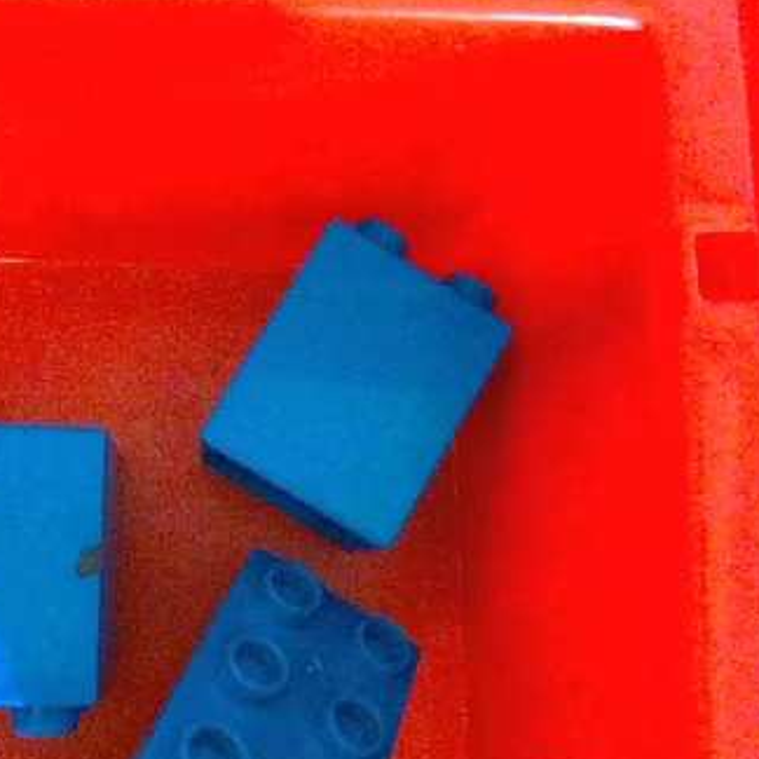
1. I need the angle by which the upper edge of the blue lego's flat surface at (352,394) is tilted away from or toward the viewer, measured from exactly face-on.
Away by 10°
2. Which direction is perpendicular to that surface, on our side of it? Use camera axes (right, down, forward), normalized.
x=0.17, y=-0.19, z=-0.97
